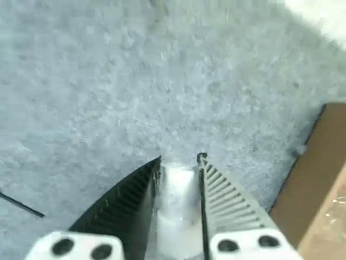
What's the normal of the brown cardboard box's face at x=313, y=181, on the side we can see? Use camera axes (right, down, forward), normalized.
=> [-0.94, -0.34, -0.09]
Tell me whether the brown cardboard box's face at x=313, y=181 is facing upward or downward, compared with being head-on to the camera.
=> upward
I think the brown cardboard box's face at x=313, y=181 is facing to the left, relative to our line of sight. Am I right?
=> yes
